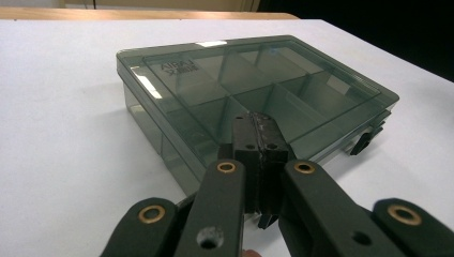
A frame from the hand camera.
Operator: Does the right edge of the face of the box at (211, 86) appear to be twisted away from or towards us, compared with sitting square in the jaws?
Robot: Away from us.
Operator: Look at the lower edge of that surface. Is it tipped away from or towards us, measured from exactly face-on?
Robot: Towards us.
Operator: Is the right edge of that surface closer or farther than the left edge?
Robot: Farther.
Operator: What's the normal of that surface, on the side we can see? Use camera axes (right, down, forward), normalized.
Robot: (0.23, -0.75, -0.62)
